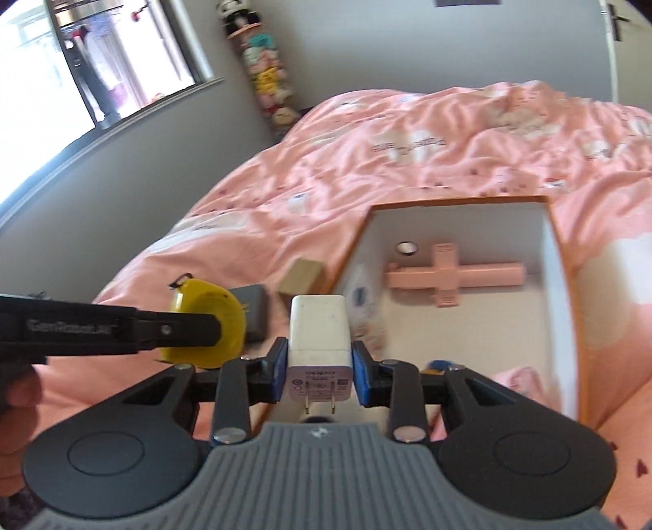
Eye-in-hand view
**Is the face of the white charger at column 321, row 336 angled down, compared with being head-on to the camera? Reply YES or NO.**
NO

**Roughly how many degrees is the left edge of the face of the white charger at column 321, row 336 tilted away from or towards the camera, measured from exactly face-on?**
3 degrees away.

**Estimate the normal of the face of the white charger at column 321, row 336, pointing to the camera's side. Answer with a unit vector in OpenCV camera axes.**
x=-0.03, y=-0.82, z=-0.57

